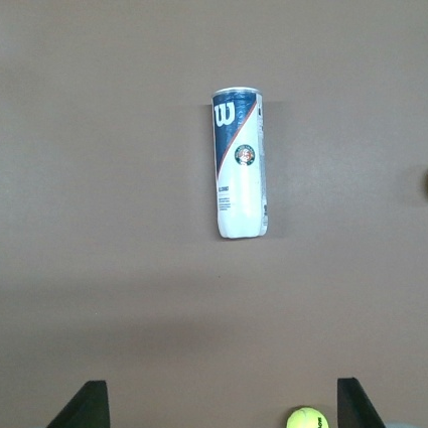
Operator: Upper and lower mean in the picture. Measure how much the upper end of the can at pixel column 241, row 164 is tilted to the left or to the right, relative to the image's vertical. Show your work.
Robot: Ends: upper column 237, row 87; lower column 244, row 237
Result: Left by 3 degrees
